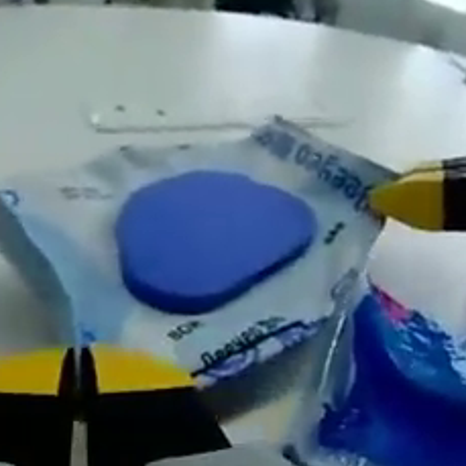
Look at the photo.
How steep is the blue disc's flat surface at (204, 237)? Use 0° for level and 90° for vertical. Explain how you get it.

Normal (right, down, forward): x=0.29, y=-0.77, z=-0.56
Up: x=0.24, y=-0.78, z=-0.58
Result: 3°.

